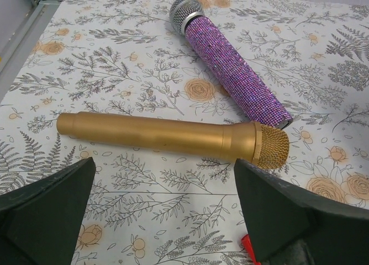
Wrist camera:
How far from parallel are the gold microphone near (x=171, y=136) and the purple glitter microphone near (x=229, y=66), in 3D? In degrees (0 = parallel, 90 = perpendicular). 54 degrees
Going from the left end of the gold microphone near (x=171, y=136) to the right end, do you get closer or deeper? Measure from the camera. closer
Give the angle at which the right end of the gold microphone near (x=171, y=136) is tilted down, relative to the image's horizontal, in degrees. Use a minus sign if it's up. 6
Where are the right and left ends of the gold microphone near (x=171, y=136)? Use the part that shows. (x=288, y=149) and (x=56, y=124)
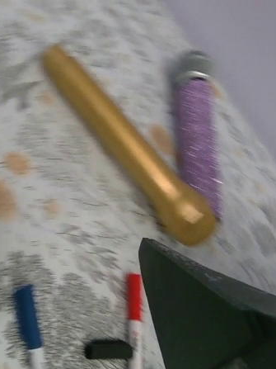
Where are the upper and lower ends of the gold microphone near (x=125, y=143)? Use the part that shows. (x=44, y=51) and (x=207, y=237)
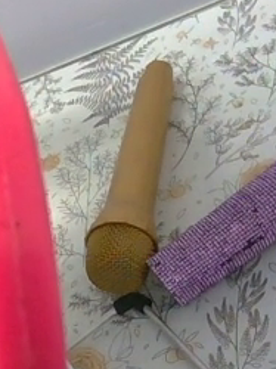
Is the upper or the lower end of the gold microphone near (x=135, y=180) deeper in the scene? the upper end
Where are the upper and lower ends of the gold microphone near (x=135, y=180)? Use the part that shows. (x=161, y=61) and (x=110, y=292)
